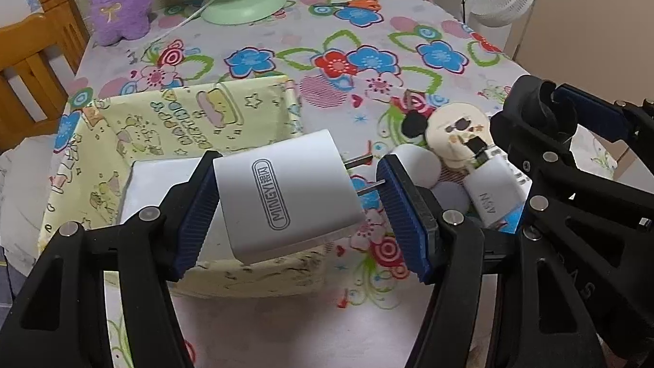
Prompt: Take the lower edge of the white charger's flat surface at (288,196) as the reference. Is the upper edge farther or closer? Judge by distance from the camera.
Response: farther

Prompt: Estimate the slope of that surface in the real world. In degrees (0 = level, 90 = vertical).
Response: 9 deg

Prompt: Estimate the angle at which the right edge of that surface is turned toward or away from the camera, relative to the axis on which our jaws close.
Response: toward by 2 deg

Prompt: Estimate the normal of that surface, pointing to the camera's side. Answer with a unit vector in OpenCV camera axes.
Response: [0.06, -0.35, -0.93]

